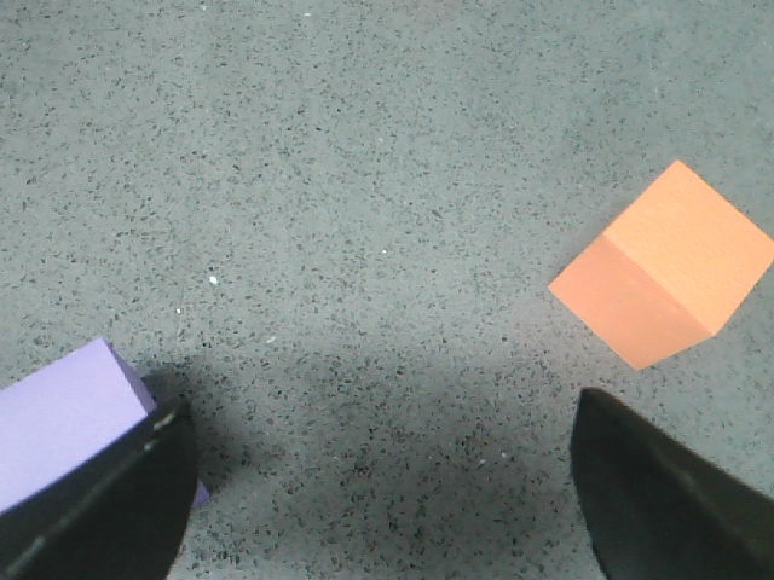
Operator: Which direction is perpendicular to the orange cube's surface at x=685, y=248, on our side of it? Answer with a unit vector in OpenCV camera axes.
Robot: (0.14, -0.36, -0.92)
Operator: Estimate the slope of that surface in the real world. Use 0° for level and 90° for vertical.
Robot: 1 degree.
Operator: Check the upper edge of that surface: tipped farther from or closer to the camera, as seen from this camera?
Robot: Farther.
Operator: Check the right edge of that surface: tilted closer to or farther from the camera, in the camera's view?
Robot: Farther.
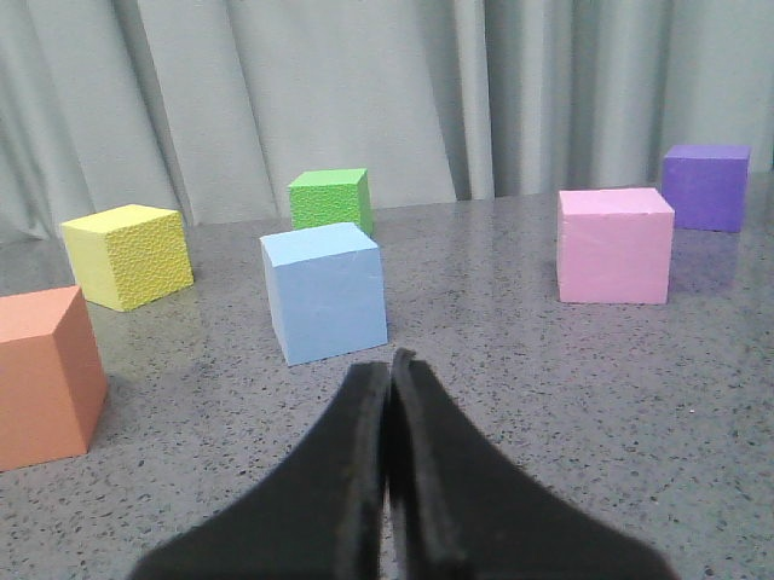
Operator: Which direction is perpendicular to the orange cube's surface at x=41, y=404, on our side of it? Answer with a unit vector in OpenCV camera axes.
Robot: (0.29, 0.35, -0.89)
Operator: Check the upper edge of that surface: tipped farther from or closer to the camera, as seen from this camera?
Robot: Closer.
